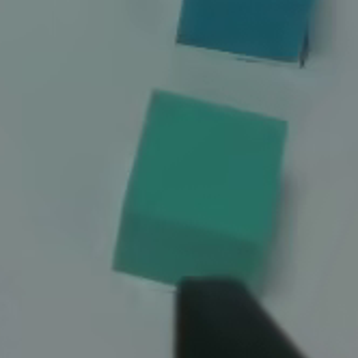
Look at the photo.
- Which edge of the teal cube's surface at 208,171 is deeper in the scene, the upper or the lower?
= Upper.
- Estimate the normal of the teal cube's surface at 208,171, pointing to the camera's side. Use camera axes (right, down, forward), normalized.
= (0.09, -0.48, -0.87)
